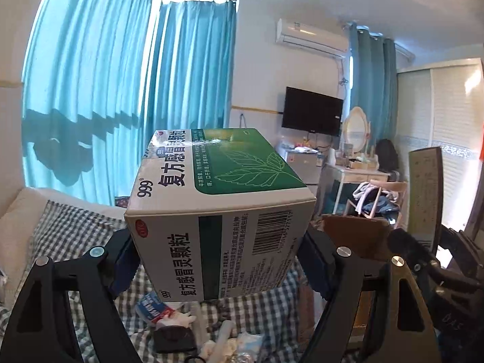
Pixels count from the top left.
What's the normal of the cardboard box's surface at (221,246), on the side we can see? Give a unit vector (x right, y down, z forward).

[0.23, 0.54, -0.81]

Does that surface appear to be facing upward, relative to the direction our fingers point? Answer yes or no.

No

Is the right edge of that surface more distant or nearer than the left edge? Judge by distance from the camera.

More distant

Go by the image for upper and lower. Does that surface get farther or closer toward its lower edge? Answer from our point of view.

Farther

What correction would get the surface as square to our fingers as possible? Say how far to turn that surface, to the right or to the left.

Turn it 8° to the left

